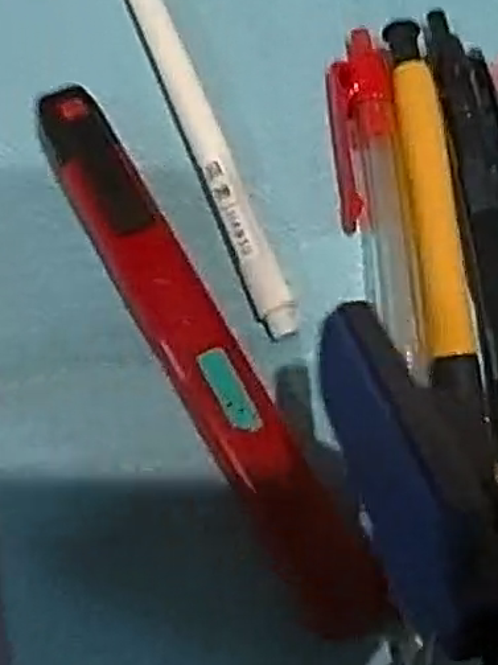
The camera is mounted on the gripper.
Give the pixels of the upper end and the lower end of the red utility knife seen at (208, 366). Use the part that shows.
(52, 92) and (367, 633)
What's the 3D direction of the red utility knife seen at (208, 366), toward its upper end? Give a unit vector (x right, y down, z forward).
(-0.51, -0.84, 0.17)
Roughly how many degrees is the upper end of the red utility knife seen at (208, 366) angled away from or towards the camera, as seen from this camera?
10 degrees away from the camera
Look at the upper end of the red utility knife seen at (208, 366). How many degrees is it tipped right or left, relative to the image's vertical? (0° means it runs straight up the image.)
30 degrees left
